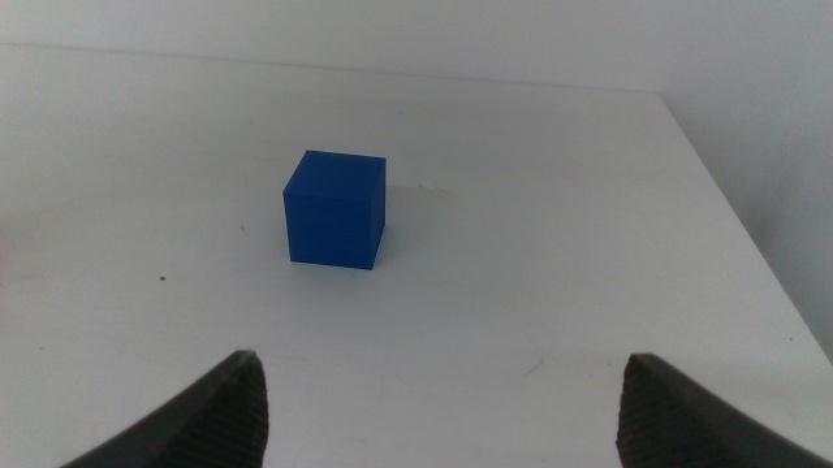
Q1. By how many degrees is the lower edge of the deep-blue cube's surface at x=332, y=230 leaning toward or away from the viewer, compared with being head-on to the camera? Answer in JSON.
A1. {"direction": "away", "degrees": 39}

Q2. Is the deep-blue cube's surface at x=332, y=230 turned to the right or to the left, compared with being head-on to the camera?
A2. left

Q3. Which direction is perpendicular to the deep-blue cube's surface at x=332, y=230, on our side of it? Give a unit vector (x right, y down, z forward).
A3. (-0.08, 0.63, -0.77)

